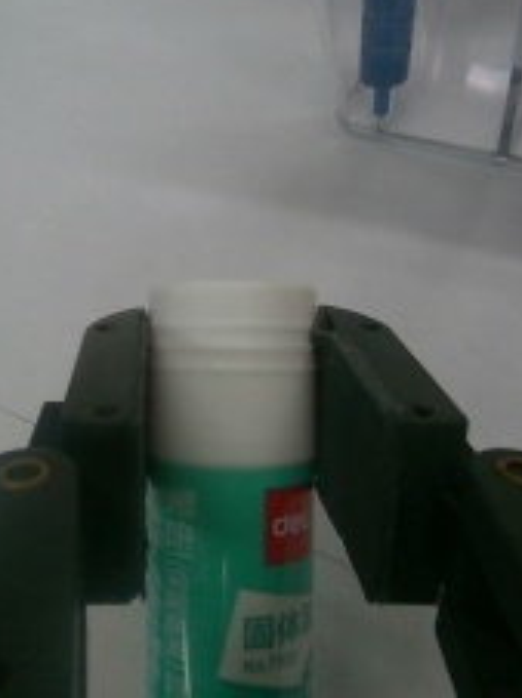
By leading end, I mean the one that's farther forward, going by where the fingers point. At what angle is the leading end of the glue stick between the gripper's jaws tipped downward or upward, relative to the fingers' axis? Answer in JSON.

{"direction": "up", "degrees": 59}

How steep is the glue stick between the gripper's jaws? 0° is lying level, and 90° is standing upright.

7°

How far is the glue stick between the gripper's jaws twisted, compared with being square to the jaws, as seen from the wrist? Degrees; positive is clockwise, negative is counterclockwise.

0

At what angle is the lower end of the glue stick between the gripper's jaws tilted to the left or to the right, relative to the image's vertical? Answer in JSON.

{"direction": "right", "degrees": 1}

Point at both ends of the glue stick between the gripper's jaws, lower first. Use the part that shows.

236,697 and 230,280

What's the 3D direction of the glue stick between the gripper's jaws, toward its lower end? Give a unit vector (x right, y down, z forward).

(0.02, 0.98, -0.18)

